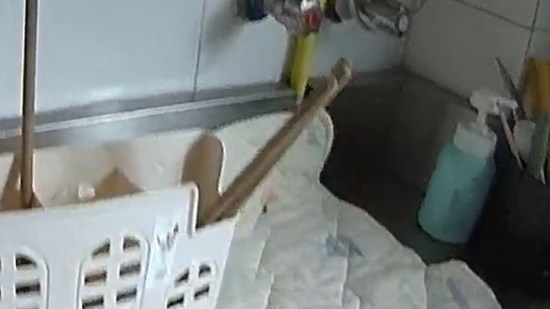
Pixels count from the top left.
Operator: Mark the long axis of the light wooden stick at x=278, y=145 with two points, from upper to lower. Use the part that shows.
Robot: x=348, y=62 and x=205, y=227
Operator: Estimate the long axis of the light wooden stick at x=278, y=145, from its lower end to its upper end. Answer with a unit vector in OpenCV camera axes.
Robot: (0.54, -0.61, -0.58)
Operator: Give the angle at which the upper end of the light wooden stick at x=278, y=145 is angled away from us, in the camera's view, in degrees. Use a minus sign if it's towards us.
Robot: -36
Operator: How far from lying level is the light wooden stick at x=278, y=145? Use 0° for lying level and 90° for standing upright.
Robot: 63°
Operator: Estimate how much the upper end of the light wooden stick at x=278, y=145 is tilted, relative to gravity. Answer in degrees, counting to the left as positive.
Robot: -24
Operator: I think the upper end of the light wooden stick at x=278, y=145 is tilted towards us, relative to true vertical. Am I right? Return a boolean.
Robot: True
